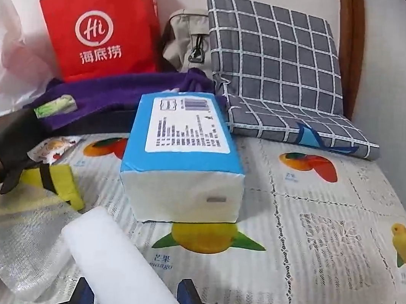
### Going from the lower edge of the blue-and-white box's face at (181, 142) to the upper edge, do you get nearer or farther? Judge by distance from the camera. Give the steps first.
Normal (right, down, forward): (0.06, -0.82, -0.56)
Result: farther

